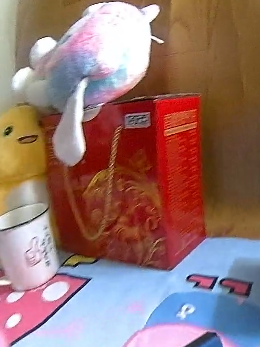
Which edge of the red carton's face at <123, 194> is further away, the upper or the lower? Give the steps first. Normal (right, down, forward): (-0.59, 0.24, -0.77)
Result: the lower edge
